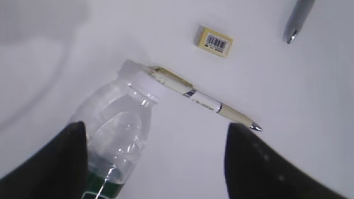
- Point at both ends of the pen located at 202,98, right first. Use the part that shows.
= 261,130 and 148,68
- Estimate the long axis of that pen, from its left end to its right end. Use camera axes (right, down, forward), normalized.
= x=0.86, y=0.46, z=0.23
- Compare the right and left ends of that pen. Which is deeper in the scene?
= the right end
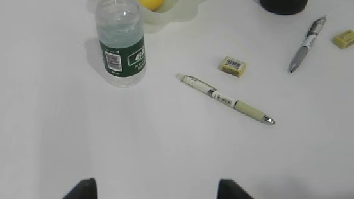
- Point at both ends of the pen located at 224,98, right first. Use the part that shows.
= 274,124 and 177,74
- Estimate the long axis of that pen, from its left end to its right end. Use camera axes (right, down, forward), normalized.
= x=0.82, y=0.46, z=-0.34
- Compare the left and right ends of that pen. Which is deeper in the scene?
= the left end
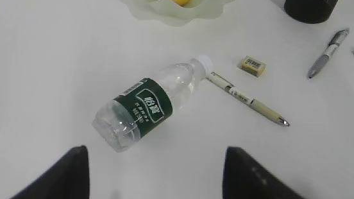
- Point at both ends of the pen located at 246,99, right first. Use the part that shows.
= 288,126 and 208,74
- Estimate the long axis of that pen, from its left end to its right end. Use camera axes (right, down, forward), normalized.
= x=0.74, y=0.56, z=-0.37
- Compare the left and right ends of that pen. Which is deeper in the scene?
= the left end
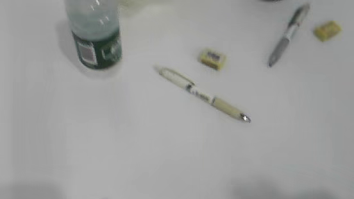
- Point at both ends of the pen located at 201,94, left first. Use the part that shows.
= 155,66 and 249,122
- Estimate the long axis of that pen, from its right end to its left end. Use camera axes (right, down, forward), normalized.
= x=-0.82, y=-0.51, z=0.27
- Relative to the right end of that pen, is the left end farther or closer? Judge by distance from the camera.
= farther
